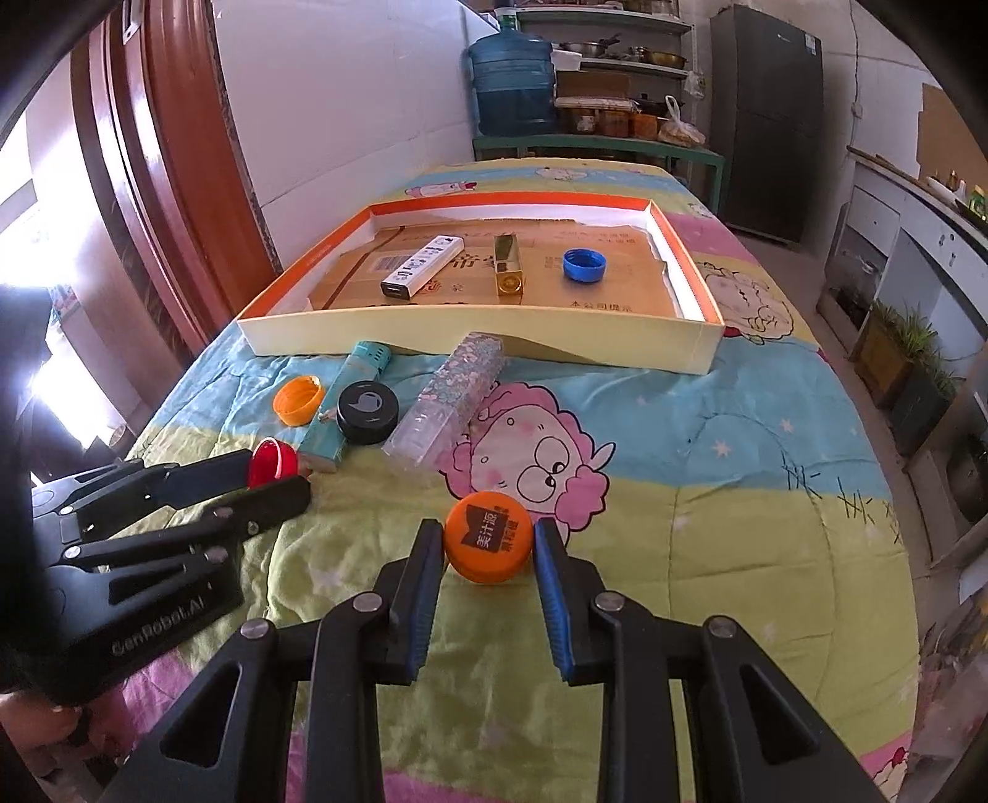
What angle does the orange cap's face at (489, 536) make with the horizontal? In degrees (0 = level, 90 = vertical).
11°
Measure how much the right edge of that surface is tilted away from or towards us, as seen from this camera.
1° towards
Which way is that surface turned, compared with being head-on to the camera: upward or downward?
up
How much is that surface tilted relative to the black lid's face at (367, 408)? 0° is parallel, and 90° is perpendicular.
18°
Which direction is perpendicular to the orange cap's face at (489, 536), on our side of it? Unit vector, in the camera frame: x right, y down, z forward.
[-0.01, -0.56, -0.83]
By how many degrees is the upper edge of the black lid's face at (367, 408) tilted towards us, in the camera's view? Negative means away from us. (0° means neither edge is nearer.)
-35
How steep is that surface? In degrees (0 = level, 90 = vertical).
22°
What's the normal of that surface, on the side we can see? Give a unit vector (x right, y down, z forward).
[0.29, -0.59, -0.75]
